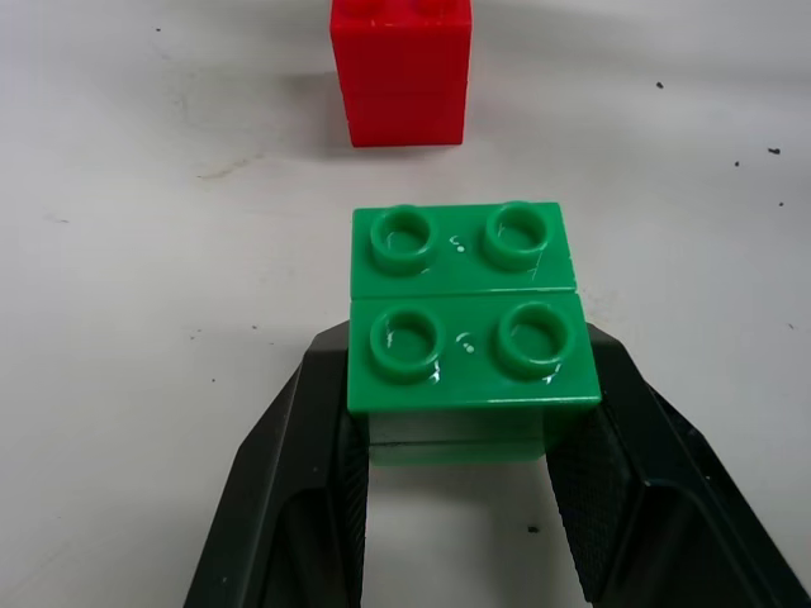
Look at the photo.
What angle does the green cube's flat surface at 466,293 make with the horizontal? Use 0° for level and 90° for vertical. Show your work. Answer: Normal (right, down, forward): x=-0.04, y=-0.49, z=-0.87
Up: x=-0.04, y=-0.43, z=-0.90
Result: 4 deg
